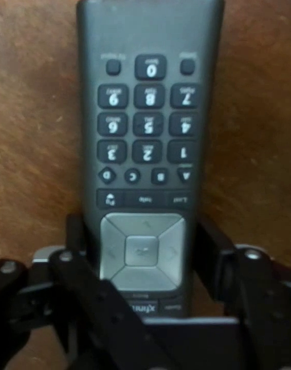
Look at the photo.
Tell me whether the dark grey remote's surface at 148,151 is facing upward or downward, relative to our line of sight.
down
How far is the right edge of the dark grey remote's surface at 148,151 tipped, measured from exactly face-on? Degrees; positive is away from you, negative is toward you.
8
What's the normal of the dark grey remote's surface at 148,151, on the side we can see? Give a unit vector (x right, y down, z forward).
[0.13, 0.28, -0.95]
